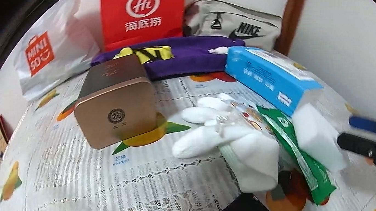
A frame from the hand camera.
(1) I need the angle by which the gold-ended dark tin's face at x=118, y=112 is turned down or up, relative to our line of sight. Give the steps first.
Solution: Normal (right, down, forward): (0.37, 0.48, -0.79)
Result: down by 29 degrees
